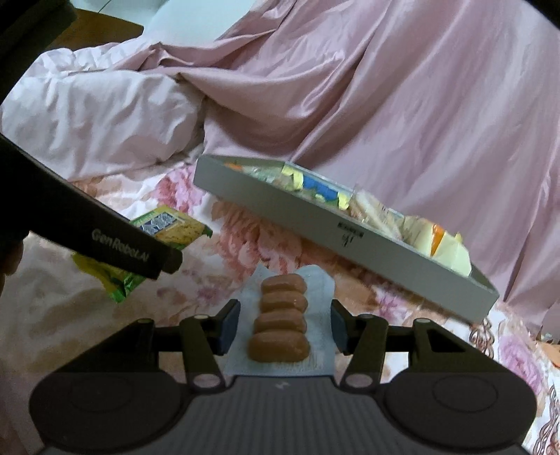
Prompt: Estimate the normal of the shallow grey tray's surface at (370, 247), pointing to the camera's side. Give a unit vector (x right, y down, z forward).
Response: x=-0.43, y=0.30, z=-0.85

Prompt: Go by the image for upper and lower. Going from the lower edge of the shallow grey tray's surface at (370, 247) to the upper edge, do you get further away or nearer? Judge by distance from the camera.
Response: Nearer

